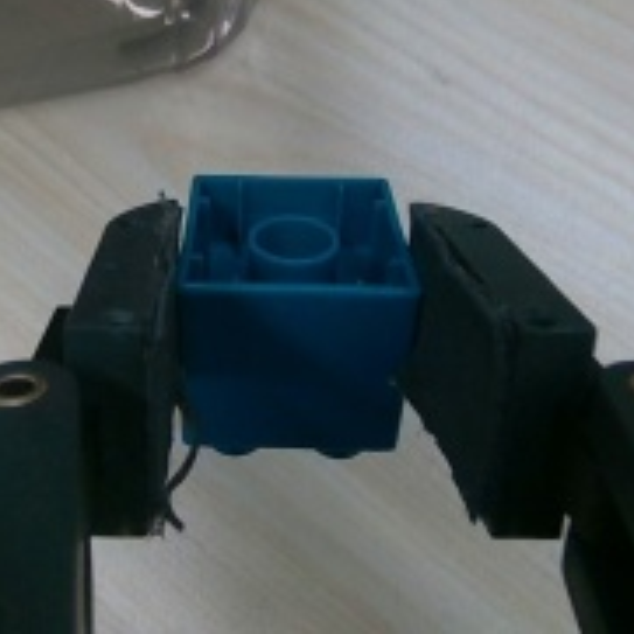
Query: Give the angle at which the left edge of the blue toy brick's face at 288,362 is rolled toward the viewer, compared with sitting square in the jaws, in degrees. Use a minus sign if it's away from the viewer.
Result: -1
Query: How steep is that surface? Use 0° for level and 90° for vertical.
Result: 43°
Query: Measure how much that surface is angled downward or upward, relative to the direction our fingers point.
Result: Down by 6°
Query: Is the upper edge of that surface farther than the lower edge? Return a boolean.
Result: False
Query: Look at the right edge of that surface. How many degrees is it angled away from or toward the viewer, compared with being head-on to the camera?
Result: Away by 4°
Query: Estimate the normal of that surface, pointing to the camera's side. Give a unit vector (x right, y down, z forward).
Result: x=0.09, y=0.52, z=-0.85
